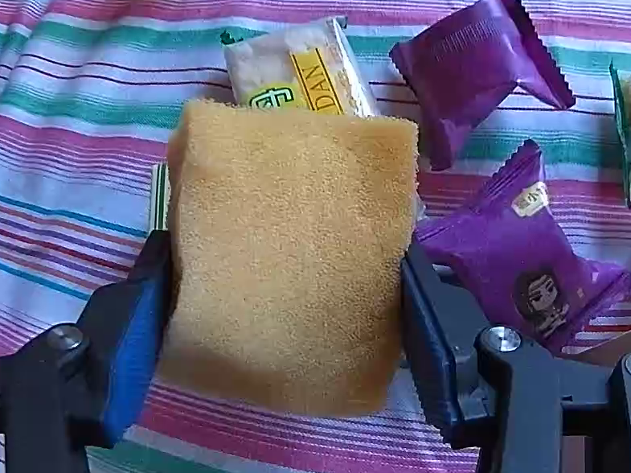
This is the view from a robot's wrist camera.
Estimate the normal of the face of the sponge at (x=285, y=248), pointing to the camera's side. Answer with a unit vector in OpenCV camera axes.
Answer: (0.26, -0.15, -0.95)
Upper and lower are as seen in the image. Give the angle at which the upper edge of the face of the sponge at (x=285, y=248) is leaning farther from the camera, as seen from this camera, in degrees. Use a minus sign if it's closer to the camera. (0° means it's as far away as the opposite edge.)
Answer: 7
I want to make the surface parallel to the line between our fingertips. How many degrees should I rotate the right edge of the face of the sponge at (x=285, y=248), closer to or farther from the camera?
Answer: turn it closer to the camera by 11 degrees
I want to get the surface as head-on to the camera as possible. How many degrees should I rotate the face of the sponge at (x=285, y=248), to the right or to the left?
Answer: turn it left by 12 degrees
